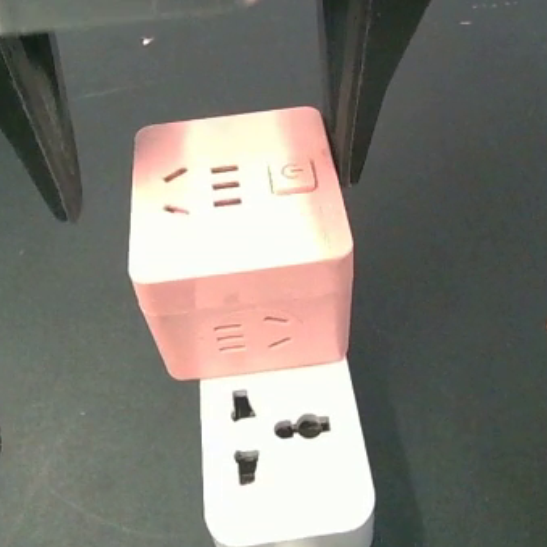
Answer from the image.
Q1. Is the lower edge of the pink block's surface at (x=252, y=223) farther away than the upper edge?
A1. no

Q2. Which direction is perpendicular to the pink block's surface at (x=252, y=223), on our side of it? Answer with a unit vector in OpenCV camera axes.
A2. (-0.07, -0.55, -0.83)

